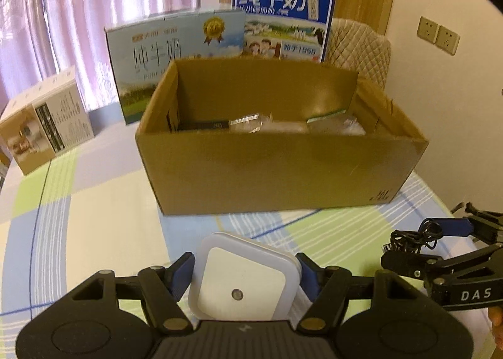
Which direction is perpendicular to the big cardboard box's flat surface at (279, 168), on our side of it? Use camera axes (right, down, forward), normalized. (0.11, 0.74, -0.66)
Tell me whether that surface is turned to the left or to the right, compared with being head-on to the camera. Right.
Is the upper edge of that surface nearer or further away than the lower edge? Nearer.
